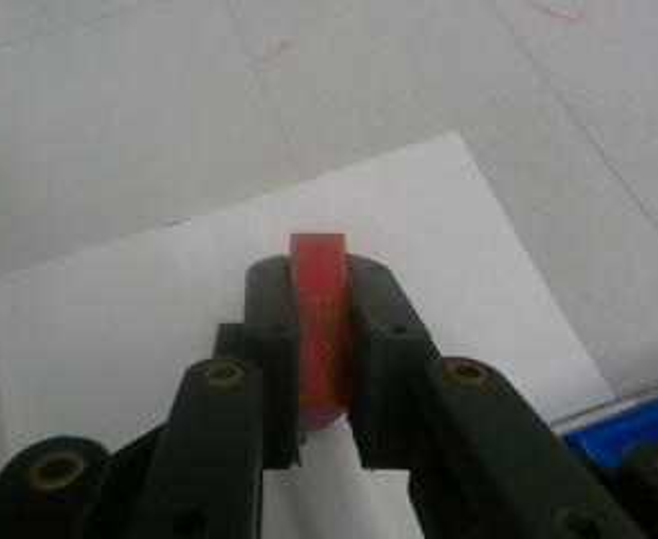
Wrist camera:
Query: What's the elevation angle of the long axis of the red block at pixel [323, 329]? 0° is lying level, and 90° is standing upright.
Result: 0 degrees
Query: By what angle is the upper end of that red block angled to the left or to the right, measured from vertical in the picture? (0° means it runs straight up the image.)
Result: 2 degrees left
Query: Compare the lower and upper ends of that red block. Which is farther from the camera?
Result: Upper
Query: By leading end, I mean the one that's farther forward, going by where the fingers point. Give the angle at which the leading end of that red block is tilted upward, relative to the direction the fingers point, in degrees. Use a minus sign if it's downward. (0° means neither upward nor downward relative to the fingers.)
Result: 49
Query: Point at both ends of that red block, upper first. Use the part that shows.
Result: [319, 233] and [326, 430]
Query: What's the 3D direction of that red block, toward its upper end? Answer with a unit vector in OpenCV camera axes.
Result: [-0.04, -0.92, 0.39]
